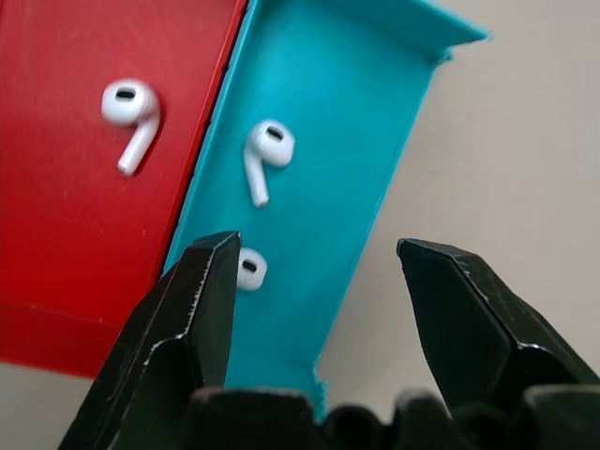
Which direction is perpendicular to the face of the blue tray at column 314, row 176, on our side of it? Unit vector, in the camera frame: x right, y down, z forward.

(0.19, 0.20, -0.96)

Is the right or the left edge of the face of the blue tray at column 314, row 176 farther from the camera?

Right

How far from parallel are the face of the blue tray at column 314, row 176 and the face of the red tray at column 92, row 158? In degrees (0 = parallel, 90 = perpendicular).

0°

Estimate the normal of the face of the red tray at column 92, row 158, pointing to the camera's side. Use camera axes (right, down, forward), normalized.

(0.18, 0.19, -0.96)

